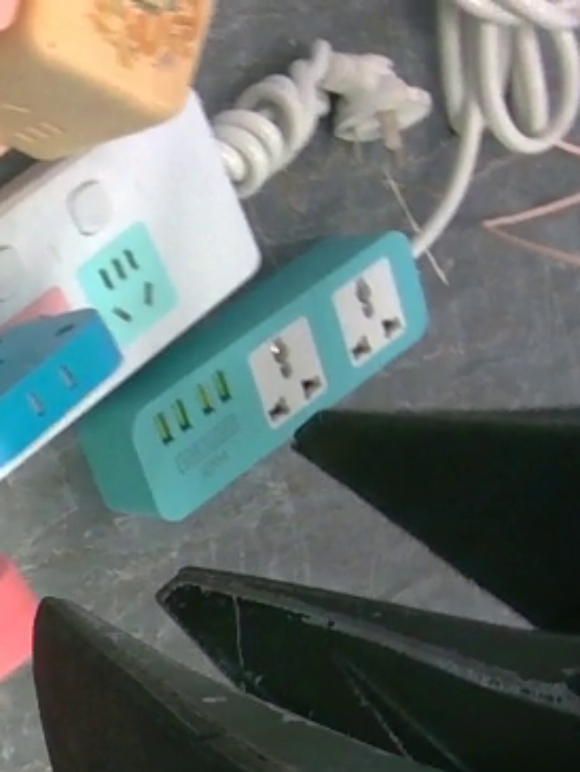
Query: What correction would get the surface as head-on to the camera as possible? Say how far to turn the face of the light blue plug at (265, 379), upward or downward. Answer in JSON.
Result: {"turn": "up", "degrees": 3}
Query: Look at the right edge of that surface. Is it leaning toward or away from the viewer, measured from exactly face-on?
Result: away
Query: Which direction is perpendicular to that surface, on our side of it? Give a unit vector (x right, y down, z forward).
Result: (0.77, 0.04, -0.64)
